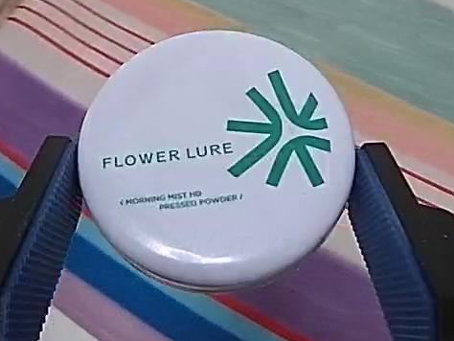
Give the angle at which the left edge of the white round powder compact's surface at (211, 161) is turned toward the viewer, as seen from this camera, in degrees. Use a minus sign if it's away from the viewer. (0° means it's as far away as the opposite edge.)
-3

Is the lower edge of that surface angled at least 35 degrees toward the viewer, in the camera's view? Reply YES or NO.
NO

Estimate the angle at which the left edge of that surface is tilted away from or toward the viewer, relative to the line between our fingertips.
Away by 3 degrees

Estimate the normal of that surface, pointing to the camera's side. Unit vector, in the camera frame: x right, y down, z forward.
[-0.03, -0.32, -0.95]

